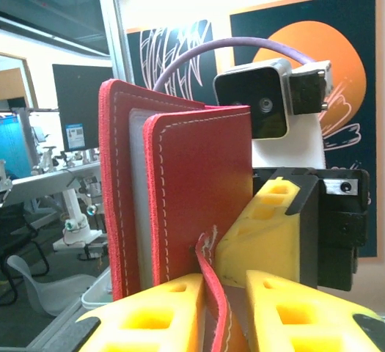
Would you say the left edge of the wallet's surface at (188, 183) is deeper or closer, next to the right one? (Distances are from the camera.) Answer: closer
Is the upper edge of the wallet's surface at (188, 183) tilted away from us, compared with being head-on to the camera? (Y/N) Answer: N
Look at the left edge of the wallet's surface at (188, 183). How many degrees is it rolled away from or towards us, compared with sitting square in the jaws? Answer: 64 deg towards
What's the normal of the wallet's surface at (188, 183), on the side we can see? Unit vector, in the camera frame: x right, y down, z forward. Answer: x=0.85, y=0.08, z=-0.52
